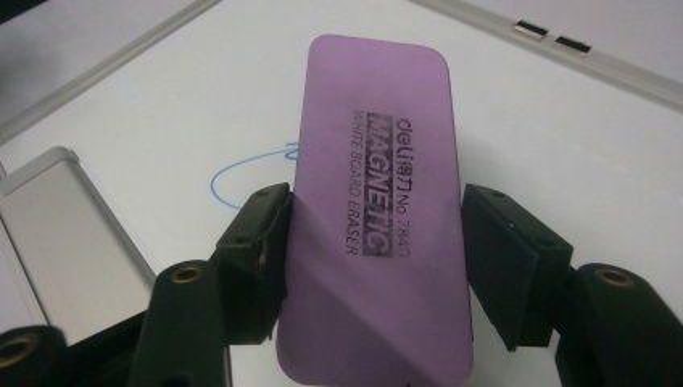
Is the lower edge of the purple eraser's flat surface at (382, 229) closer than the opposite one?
Yep.
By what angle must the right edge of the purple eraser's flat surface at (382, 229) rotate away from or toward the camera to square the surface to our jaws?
Turn it 2 deg toward the camera.
